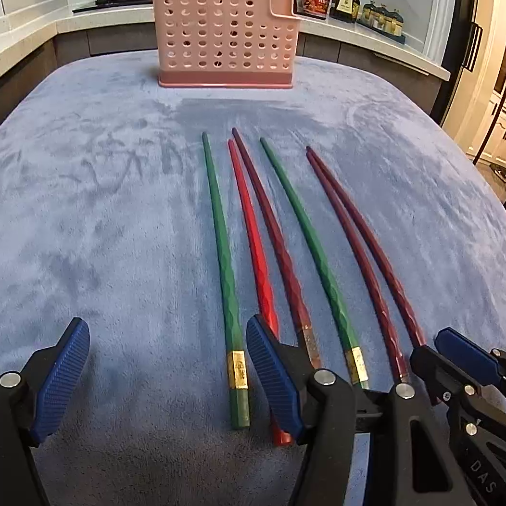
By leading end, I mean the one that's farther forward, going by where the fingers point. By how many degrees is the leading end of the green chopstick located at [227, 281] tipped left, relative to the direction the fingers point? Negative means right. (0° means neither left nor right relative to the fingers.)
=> -1
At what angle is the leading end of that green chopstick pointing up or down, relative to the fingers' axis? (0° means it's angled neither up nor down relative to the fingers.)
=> up by 36 degrees
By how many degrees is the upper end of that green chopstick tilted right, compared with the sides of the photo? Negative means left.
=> -7
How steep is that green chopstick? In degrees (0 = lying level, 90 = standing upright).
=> 1 degree
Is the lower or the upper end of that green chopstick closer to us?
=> the lower end
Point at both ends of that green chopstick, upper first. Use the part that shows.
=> [203, 133] and [241, 429]
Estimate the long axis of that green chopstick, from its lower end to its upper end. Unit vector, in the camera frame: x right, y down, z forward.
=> (-0.17, -0.80, 0.58)
